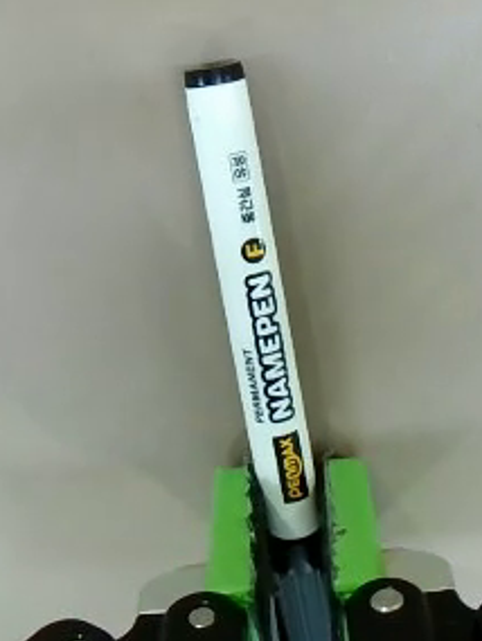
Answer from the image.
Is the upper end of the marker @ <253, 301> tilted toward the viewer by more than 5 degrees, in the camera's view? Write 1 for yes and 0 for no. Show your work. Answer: Ends: upper <209, 63>; lower <297, 539>
Axis, lower to upper (right, down, forward): [-0.18, -0.94, -0.30]
Result: 1
